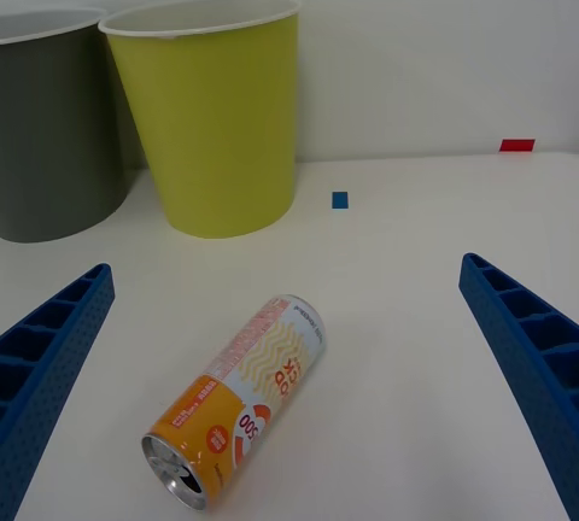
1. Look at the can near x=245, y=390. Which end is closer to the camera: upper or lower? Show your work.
Ends: lower x=167, y=488; upper x=310, y=307
Axis, upper to lower (right, down, forward): x=-0.54, y=0.56, z=-0.63
Result: lower
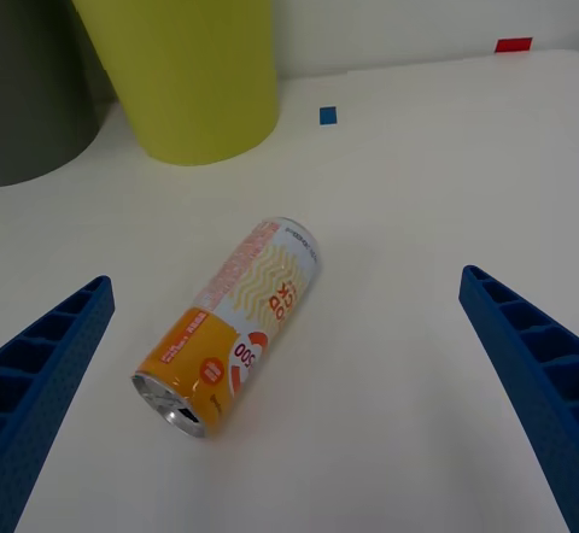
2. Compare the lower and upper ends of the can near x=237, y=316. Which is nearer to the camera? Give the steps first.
Ends: upper x=300, y=225; lower x=166, y=420
Axis, lower to upper (right, down, forward): x=0.48, y=-0.71, z=0.52
Result: lower
